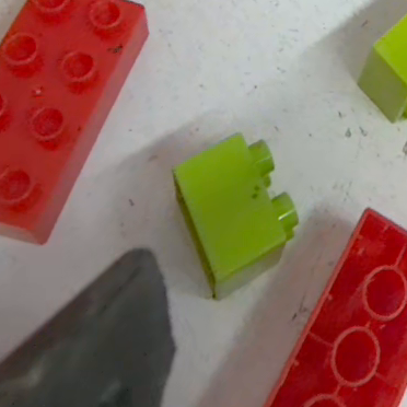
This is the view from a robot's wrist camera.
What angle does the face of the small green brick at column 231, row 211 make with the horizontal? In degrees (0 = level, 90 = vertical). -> 1°
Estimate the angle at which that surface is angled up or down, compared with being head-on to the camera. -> up by 12°
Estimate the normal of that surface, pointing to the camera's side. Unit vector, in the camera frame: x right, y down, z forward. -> x=-0.03, y=-0.22, z=-0.98
